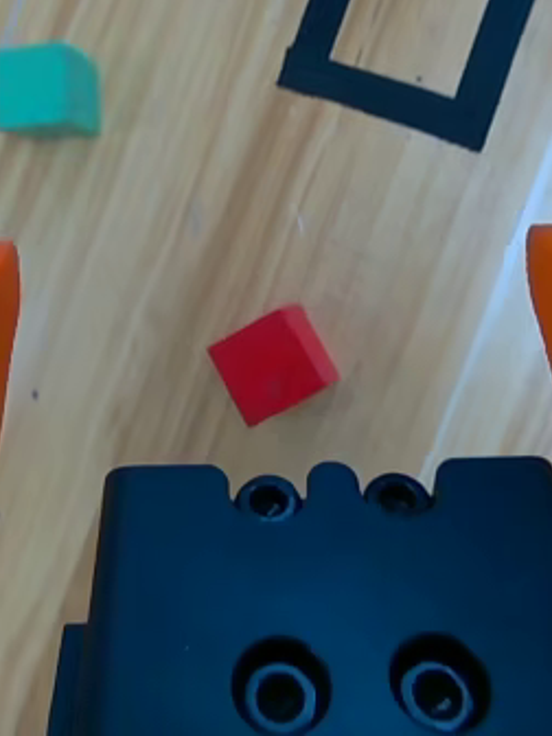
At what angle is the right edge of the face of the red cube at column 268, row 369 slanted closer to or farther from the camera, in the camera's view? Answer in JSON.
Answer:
{"direction": "closer", "degrees": 12}
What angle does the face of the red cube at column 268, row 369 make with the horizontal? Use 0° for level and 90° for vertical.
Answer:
1°.
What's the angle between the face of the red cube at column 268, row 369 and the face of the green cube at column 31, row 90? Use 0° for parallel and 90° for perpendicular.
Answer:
1°.
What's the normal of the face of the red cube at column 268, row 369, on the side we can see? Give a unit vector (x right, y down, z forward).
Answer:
x=-0.20, y=0.11, z=-0.97
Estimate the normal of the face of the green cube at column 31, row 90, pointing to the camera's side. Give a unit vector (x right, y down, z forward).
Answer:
x=-0.21, y=0.09, z=-0.97
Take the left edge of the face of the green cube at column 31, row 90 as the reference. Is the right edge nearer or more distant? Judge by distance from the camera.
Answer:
Nearer.
